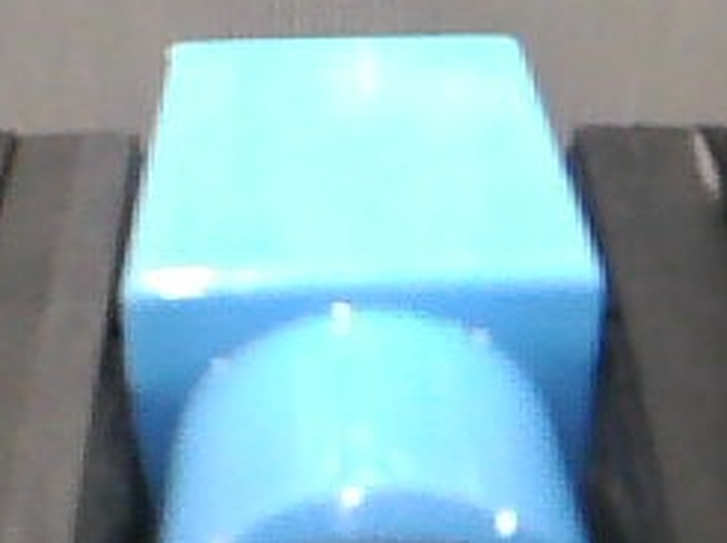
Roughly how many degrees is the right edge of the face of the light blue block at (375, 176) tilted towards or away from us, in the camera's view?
away from us by 4°
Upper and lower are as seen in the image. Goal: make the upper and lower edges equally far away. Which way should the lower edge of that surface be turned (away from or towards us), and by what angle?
turn it away from us by 52°
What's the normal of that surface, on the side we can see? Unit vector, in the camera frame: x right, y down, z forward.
(0.04, -0.75, -0.66)
